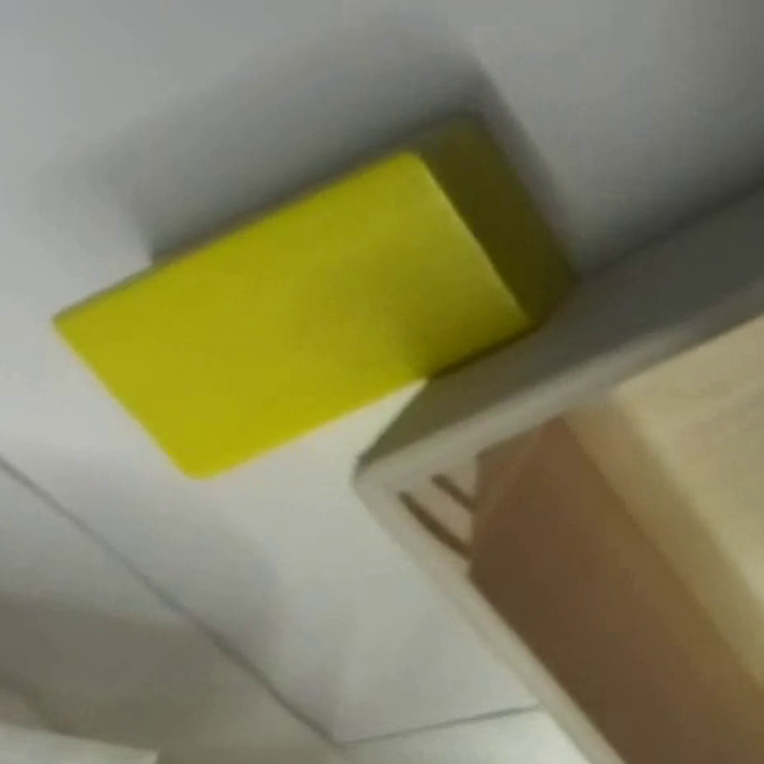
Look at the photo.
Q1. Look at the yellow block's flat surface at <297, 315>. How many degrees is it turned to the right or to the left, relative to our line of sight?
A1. left by 21 deg

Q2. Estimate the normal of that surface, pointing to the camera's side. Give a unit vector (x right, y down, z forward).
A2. x=-0.30, y=0.32, z=-0.90

